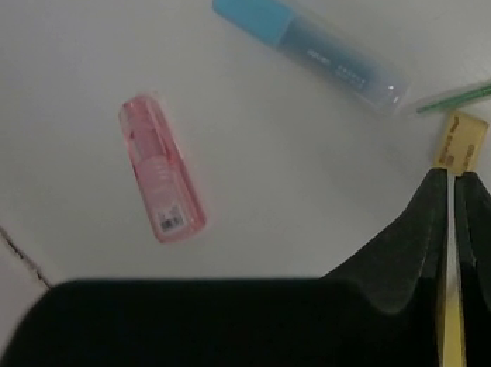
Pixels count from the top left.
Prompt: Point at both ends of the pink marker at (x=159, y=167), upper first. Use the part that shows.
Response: (x=132, y=96) and (x=186, y=237)

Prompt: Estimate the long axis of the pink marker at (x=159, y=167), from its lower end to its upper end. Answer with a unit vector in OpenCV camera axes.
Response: x=-0.37, y=-0.91, z=0.18

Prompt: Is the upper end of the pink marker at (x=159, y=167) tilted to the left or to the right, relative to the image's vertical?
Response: To the left

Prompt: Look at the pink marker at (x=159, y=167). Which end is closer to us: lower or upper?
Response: The lower end

